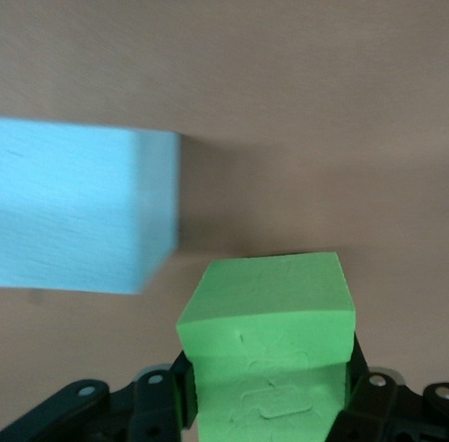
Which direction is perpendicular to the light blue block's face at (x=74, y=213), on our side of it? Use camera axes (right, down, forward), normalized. [-0.08, 0.20, -0.98]
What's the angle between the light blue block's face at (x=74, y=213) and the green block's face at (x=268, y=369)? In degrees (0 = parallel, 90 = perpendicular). 4 degrees
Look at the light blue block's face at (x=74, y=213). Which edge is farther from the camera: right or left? Left
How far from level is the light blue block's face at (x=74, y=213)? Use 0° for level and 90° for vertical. 2 degrees
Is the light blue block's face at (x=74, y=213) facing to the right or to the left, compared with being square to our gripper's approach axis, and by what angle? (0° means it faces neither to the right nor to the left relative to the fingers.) Right by 7 degrees
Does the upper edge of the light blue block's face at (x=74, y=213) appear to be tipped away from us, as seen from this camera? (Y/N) N
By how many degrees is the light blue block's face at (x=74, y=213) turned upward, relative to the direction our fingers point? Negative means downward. -7
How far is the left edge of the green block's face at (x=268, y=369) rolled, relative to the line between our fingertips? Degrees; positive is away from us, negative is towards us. -3
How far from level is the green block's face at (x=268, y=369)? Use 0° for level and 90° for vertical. 2 degrees
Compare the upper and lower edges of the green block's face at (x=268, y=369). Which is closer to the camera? Upper
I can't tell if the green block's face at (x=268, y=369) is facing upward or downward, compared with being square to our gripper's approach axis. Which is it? Down
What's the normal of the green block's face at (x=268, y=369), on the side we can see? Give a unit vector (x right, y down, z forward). [-0.15, 0.22, -0.96]
